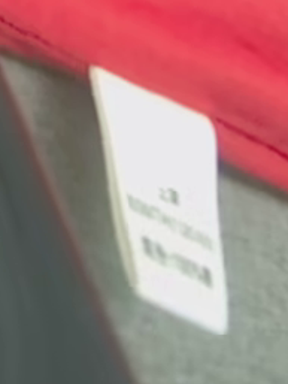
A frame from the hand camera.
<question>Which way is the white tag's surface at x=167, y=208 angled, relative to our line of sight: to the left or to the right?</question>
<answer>right</answer>
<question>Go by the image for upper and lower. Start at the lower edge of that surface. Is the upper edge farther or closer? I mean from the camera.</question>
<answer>farther</answer>
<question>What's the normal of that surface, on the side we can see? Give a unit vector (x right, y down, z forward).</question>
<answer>[0.74, -0.31, -0.60]</answer>
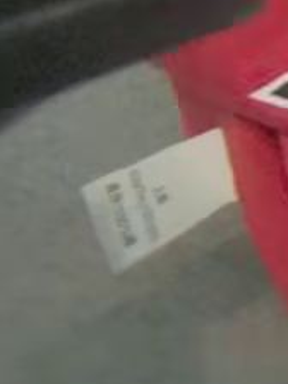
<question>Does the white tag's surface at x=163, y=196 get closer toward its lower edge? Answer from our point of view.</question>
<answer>yes</answer>
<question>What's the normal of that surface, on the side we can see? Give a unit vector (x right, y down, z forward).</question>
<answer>[-0.64, -0.28, -0.71]</answer>
